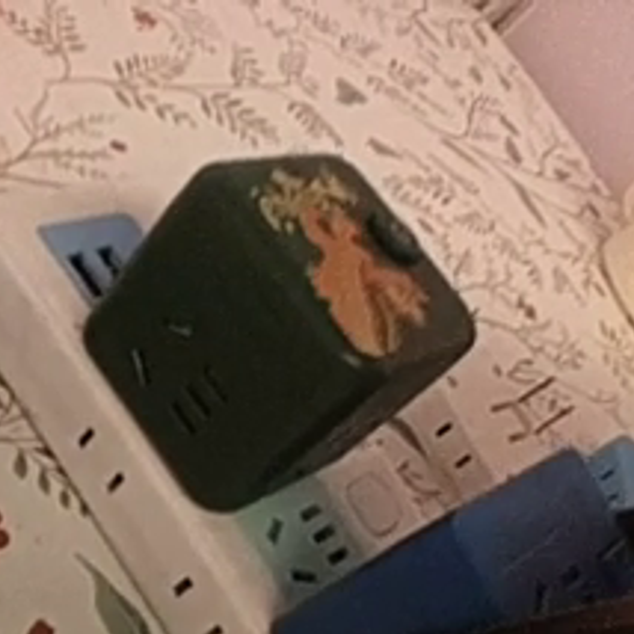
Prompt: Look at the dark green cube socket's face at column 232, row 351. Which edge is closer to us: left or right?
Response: Right.

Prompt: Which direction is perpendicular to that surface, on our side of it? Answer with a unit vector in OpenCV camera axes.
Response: (-0.54, 0.16, -0.83)

